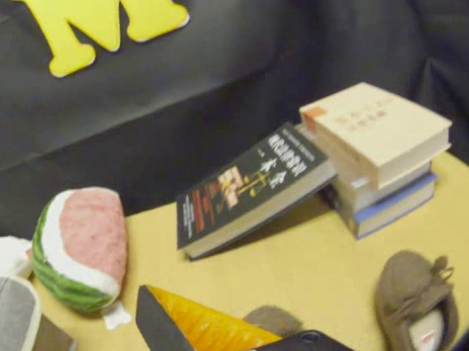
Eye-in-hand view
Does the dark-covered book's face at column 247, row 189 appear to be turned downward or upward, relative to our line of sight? up
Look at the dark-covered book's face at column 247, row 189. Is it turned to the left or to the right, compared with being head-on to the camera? left
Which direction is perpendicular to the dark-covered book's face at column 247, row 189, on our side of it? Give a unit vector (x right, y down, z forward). (-0.49, -0.67, -0.56)
